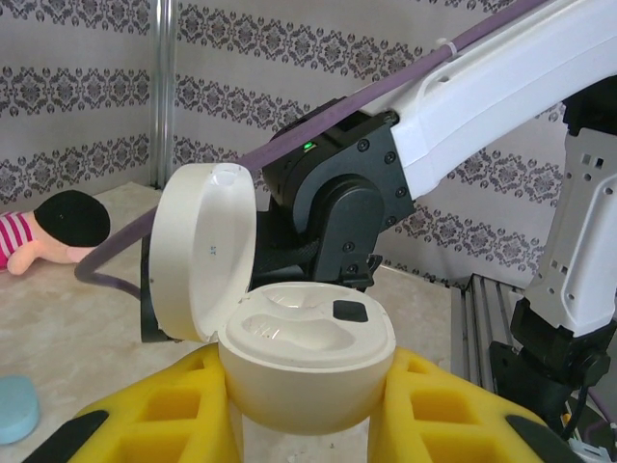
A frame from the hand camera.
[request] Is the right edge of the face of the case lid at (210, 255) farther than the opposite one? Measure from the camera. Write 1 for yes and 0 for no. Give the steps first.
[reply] Normal (right, down, forward): (1.00, 0.04, -0.09)
Result: 1
